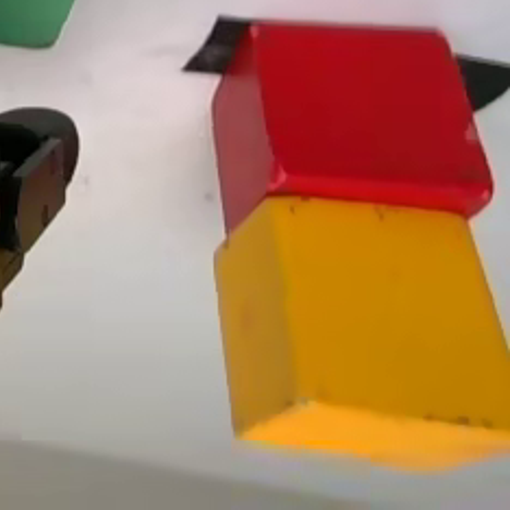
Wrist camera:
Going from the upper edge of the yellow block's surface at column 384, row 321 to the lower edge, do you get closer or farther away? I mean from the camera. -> closer
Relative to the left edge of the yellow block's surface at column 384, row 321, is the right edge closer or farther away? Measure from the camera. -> farther away
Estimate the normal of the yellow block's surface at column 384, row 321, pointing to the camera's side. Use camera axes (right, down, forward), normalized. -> [0.31, -0.35, -0.88]
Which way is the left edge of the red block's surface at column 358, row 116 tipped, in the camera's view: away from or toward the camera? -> toward
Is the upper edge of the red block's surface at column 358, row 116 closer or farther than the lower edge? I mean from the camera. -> farther
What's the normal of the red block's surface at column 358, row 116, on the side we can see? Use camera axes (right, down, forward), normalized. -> [0.25, -0.37, -0.89]
